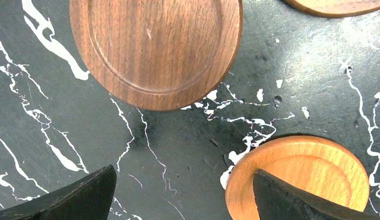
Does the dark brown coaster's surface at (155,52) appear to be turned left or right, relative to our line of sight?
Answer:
Left.
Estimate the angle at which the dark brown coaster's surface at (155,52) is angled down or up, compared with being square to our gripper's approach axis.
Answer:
Up by 23°.
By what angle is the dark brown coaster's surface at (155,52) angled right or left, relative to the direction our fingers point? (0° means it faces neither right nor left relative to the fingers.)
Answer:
Left by 7°.
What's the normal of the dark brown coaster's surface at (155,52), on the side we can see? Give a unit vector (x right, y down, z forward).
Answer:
[-0.11, 0.31, -0.94]
